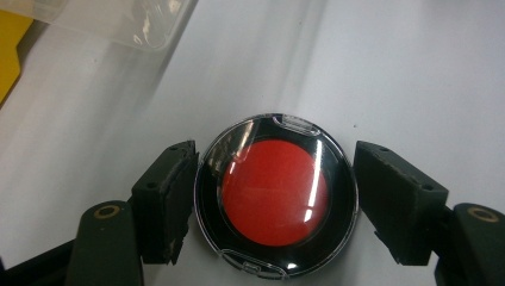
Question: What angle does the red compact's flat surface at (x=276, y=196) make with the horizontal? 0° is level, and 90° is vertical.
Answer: 1 degree.

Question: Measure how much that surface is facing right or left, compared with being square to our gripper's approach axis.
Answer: 1 degree right.

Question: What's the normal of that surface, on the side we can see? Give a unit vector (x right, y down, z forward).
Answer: (0.01, -0.28, -0.96)

